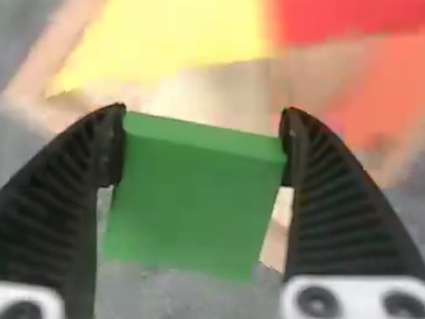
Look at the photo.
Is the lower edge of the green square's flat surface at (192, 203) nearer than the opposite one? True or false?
False.
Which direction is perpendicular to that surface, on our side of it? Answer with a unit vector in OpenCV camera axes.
[0.05, 0.56, -0.83]
